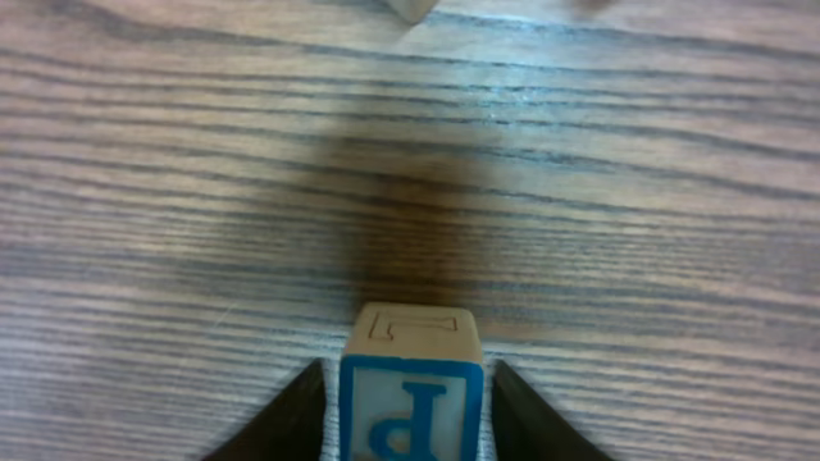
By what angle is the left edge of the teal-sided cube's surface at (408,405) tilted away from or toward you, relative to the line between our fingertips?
4° away from me
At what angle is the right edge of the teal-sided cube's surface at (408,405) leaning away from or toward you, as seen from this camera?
5° toward me
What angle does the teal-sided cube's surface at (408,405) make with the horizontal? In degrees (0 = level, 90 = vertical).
3°
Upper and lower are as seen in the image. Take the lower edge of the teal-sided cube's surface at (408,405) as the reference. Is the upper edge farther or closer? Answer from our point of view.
closer
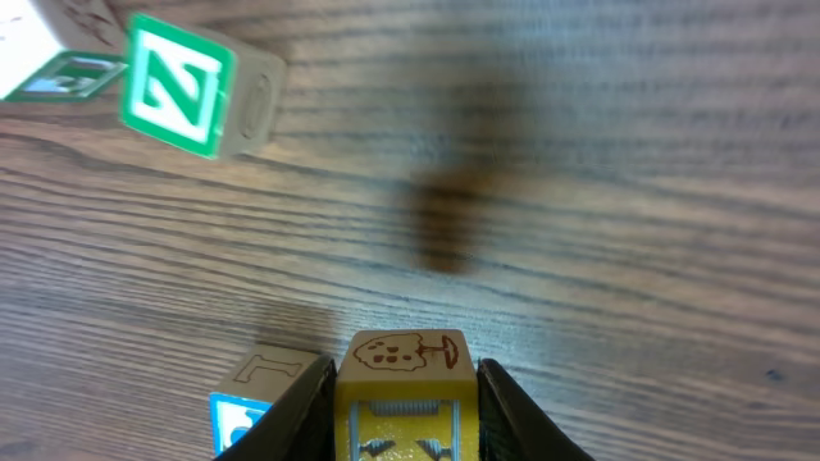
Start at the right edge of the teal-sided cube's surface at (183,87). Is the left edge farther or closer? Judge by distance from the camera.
farther
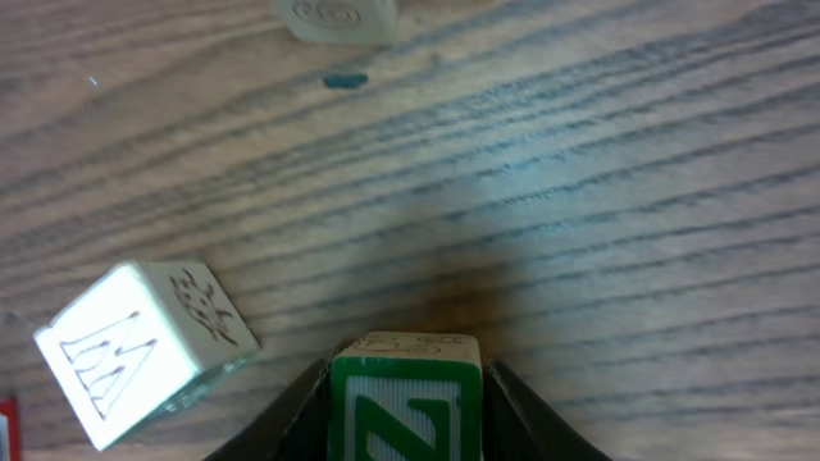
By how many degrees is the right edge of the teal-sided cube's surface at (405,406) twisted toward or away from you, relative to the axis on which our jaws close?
4° toward me
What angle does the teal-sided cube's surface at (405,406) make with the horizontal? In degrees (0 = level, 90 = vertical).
3°
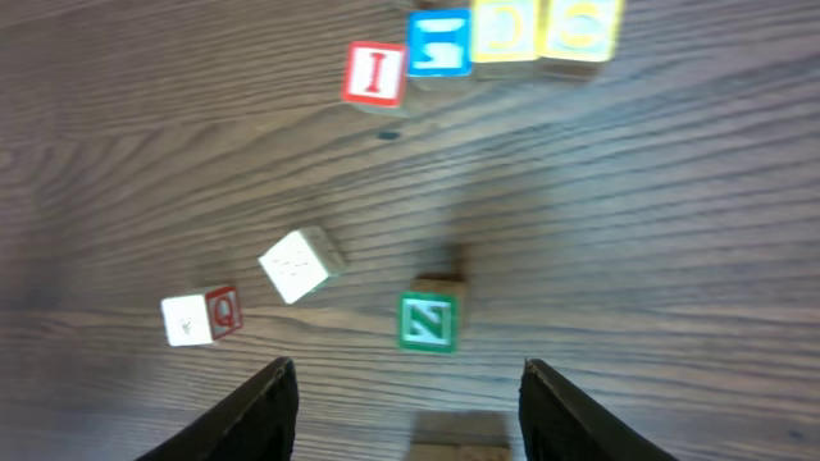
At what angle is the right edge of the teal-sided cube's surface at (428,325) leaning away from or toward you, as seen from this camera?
13° toward me
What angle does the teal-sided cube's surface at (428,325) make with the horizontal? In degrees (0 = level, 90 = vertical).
0°
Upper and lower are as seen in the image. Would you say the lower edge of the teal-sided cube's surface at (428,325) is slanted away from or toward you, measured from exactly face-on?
away from me
